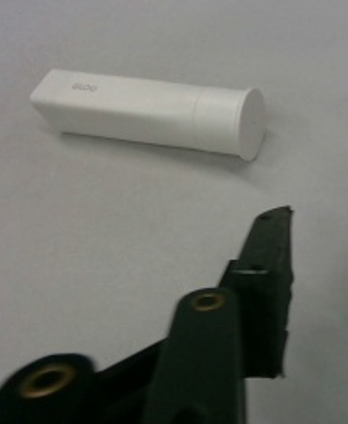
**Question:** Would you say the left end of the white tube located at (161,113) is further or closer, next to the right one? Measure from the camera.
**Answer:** further

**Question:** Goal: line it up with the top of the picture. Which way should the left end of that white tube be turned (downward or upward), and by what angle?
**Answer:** turn it downward by 8 degrees

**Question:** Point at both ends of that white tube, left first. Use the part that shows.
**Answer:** (30,96) and (267,128)

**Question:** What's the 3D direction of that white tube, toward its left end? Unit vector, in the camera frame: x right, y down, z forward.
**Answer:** [-0.85, -0.17, 0.50]

